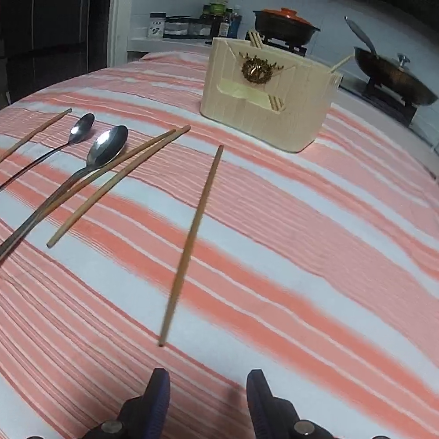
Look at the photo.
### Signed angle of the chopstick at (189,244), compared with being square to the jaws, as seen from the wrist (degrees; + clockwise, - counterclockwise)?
15

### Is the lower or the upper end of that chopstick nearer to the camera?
lower

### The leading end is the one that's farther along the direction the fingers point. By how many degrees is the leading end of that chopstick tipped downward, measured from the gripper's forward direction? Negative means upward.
-45

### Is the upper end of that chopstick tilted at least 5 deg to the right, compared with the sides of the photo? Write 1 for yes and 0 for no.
1

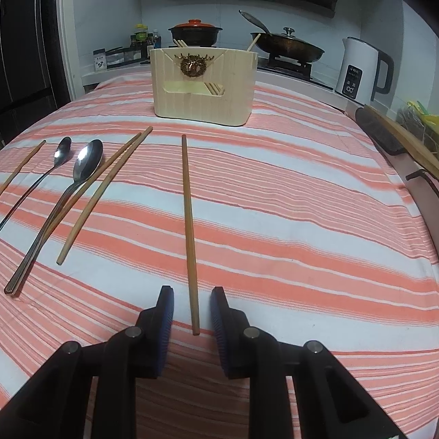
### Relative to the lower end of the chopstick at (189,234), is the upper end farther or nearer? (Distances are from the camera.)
farther

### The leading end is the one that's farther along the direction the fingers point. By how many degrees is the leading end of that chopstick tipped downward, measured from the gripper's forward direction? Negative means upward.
-38

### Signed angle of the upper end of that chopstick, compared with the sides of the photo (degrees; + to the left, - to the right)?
4

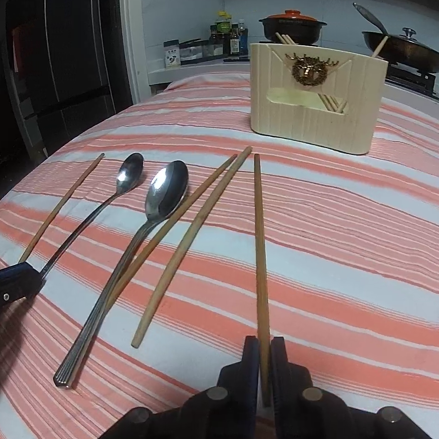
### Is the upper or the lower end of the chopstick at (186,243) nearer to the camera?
lower

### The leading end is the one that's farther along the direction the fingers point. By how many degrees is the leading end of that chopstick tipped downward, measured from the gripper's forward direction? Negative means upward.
-38

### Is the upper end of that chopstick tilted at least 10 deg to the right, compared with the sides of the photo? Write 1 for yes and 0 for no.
1

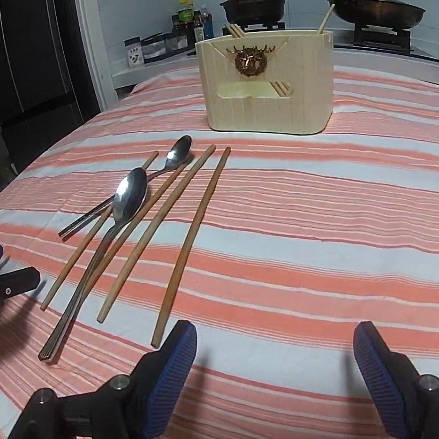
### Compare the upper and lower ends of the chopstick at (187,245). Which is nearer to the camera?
lower

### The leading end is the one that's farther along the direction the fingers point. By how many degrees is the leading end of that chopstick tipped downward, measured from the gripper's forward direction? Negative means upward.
-31

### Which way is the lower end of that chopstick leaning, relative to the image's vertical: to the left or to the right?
left

